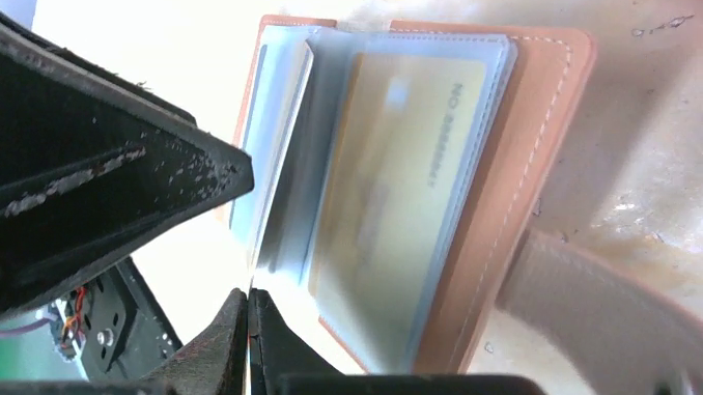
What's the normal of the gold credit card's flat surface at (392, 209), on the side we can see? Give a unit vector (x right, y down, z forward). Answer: (-0.69, -0.05, -0.72)
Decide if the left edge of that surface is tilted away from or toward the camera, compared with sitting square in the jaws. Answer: away from the camera
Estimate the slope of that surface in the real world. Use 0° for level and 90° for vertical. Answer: 8°
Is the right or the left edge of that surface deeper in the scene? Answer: the left edge
